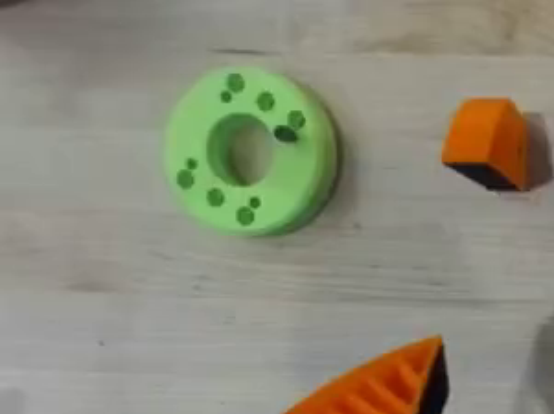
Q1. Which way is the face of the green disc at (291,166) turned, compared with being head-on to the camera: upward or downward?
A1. Up

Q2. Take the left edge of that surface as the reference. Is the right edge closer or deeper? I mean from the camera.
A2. Closer

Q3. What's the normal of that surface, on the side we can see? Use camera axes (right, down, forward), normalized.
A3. [-0.50, -0.09, -0.86]

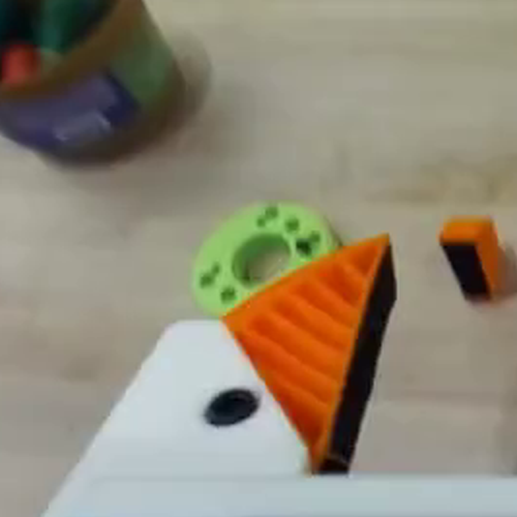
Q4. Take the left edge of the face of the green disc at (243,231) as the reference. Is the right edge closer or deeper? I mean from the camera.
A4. Closer

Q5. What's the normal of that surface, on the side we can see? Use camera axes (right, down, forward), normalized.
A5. [-0.39, -0.43, -0.81]

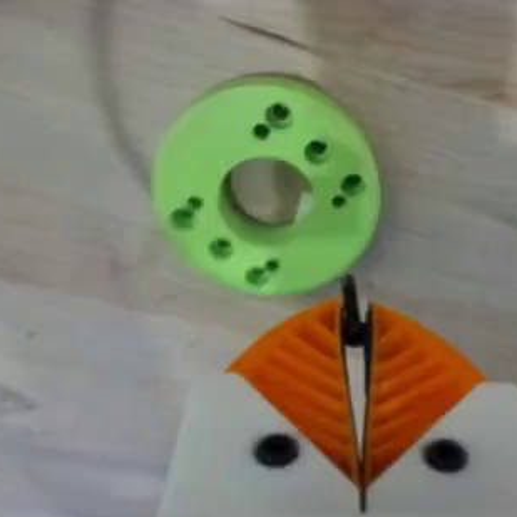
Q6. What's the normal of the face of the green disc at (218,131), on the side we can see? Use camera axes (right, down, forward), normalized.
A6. [-0.10, 0.48, -0.87]

